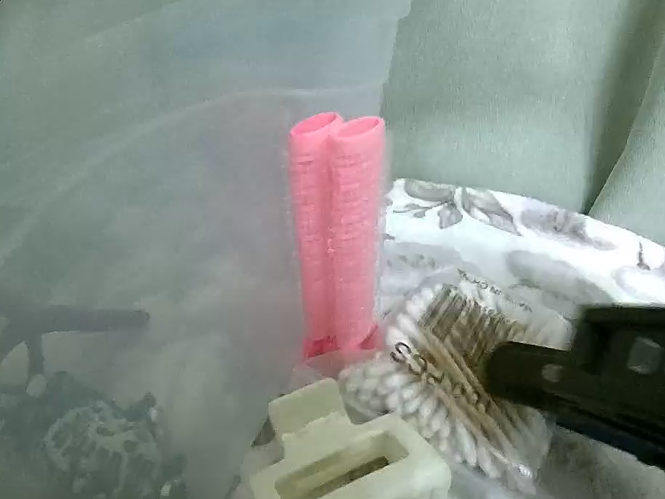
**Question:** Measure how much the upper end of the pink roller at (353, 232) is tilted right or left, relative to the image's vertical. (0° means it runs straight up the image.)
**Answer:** 1 degree right

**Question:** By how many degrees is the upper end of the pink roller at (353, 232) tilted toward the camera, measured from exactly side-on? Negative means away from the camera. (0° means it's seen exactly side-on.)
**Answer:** 37

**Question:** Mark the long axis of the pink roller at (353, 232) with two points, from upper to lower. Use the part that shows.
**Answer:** (358, 116) and (353, 350)

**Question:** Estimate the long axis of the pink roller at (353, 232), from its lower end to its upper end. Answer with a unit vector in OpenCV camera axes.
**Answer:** [-0.04, -0.80, -0.60]

